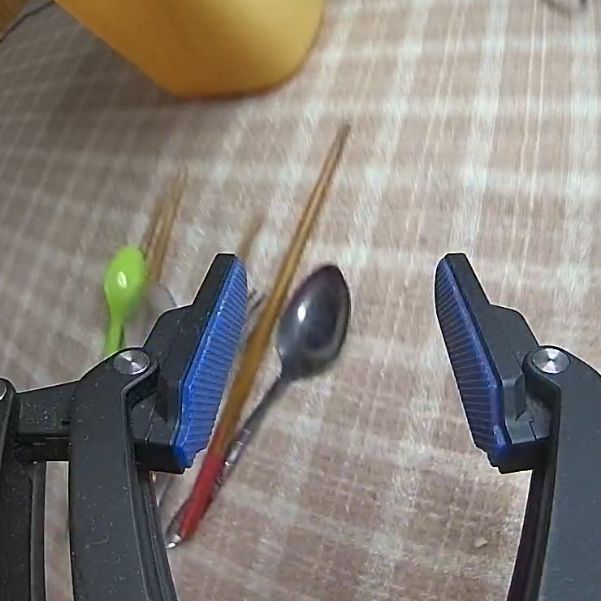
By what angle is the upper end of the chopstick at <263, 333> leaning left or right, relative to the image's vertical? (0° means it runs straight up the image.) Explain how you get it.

Ends: upper <346, 122>; lower <181, 539>
Result: right by 22°

